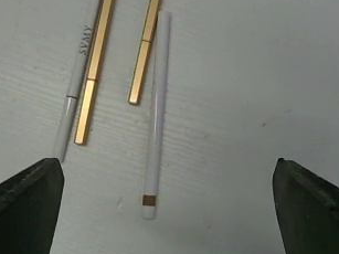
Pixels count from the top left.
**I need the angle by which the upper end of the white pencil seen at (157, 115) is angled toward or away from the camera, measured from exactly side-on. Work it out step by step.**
Ends: upper (165, 11); lower (148, 219)
Axis, lower to upper (right, down, forward): [0.07, -0.99, 0.13]
Result: Away by 9°

